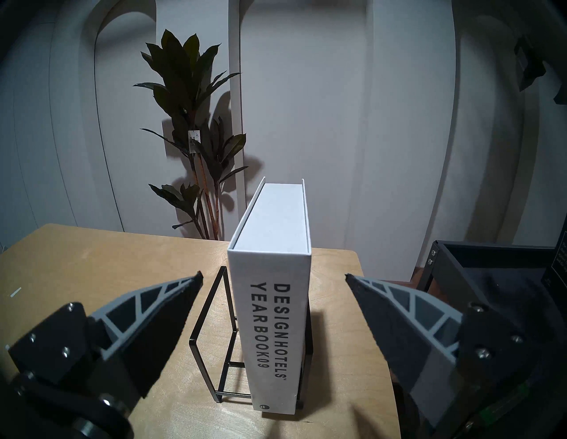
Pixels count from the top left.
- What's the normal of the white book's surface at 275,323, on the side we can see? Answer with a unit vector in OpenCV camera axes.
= (-0.07, 0.41, -0.91)
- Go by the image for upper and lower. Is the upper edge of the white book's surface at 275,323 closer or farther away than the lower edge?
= Closer.
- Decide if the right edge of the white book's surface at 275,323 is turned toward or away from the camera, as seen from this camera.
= Toward.
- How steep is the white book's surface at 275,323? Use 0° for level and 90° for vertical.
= 89°.
